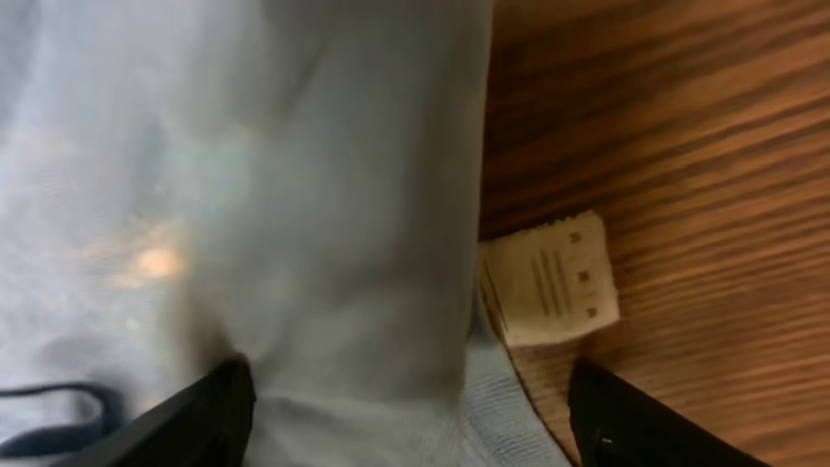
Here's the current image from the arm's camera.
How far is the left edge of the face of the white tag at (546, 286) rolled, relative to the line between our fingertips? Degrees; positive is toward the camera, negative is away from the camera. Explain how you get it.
Normal (right, down, forward): [-0.05, 0.40, -0.92]
Line between the fingertips: [1.00, 0.01, 0.00]
Result: -3
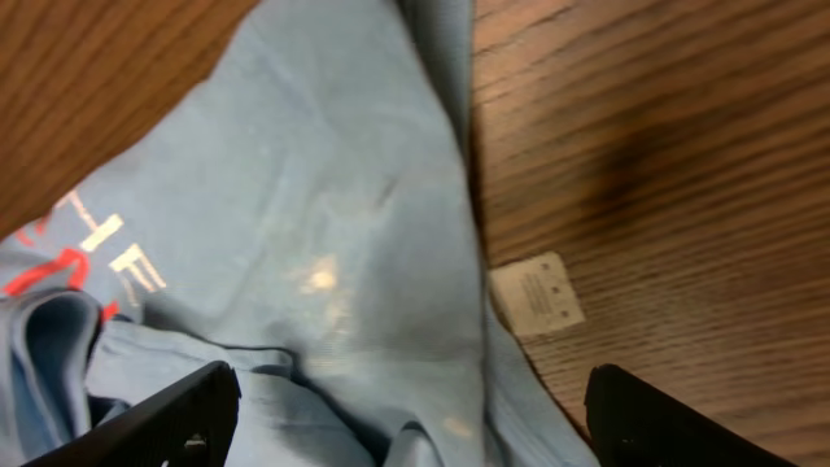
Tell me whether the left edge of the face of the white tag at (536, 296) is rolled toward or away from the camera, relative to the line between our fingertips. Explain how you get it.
Normal (right, down, forward): [-0.32, 0.31, -0.90]
Line between the fingertips: [1.00, 0.01, 0.00]
Result: away
